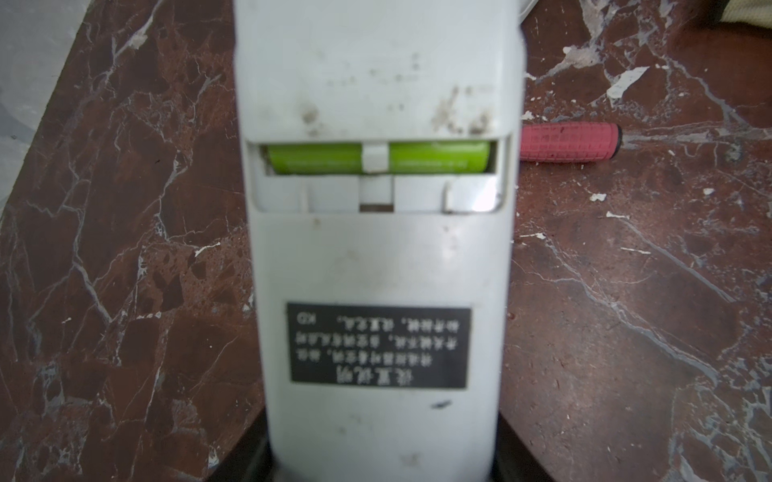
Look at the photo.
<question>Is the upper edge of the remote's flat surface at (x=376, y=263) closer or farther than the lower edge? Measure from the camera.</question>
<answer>closer</answer>
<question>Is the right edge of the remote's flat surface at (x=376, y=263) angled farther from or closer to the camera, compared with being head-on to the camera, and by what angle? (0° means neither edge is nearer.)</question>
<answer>5° closer to the camera</answer>
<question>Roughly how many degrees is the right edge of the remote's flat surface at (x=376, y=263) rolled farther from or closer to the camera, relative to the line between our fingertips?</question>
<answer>4° closer to the camera</answer>
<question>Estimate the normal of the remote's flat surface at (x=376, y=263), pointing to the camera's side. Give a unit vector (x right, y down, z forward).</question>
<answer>[-0.05, 0.16, -0.99]</answer>
